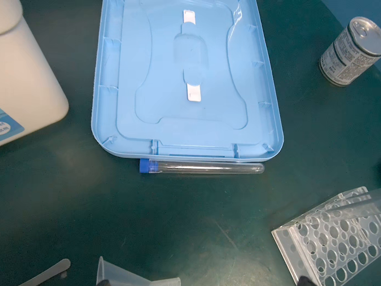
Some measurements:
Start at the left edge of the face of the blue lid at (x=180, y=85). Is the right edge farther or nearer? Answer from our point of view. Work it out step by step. Normal (right, down, forward): x=0.17, y=-0.45, z=-0.88
Result: farther
